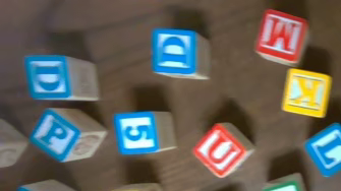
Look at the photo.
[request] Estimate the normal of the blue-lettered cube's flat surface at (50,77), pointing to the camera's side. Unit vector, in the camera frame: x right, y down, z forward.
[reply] [-0.42, -0.03, -0.91]
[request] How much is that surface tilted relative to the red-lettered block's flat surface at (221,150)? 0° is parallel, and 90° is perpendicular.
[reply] 1°
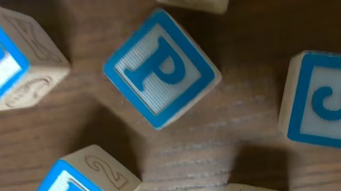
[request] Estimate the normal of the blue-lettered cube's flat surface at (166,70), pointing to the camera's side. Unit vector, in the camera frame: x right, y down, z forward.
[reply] [-0.25, 0.05, -0.97]
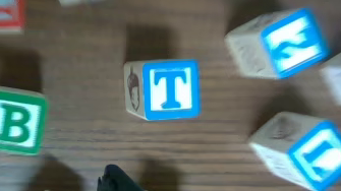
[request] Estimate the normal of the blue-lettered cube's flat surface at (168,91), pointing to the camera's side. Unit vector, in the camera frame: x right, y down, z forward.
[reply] [0.44, 0.09, -0.89]
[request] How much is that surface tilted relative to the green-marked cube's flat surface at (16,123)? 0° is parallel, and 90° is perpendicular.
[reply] 1°
